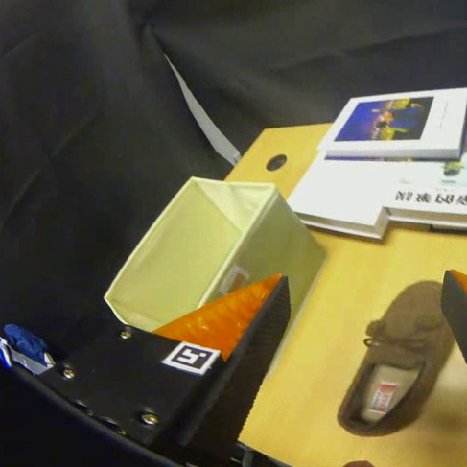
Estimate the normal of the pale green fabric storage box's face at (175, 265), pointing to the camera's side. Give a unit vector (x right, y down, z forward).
[0.65, 0.14, -0.75]
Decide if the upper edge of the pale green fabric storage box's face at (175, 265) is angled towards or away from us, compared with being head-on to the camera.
towards us
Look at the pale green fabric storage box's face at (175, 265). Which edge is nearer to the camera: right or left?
the left edge
